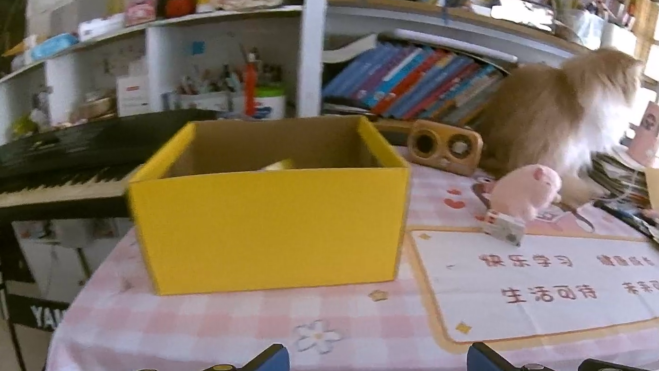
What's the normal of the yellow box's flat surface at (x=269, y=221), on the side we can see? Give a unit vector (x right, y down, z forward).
x=0.11, y=0.40, z=-0.91
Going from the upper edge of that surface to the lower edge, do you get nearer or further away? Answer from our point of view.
further away
